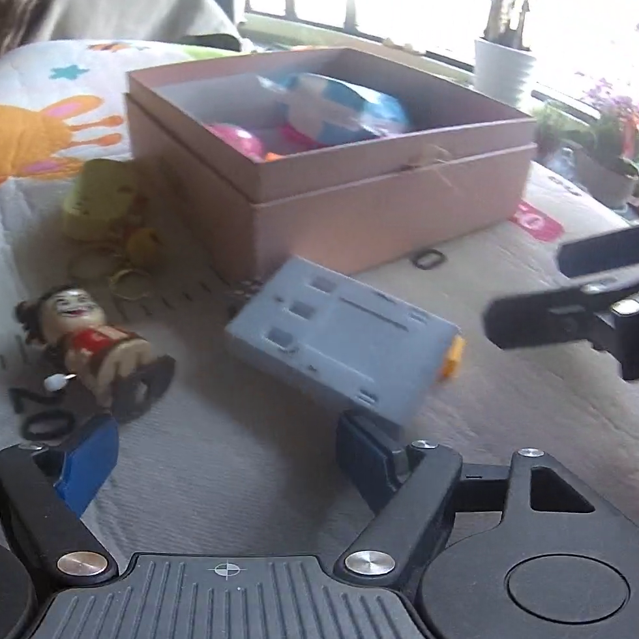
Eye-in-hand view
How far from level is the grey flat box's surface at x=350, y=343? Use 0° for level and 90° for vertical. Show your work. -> Normal (right, down, forward): (-0.03, -0.58, -0.81)
Up: (0.10, -0.74, -0.66)
Result: 15°
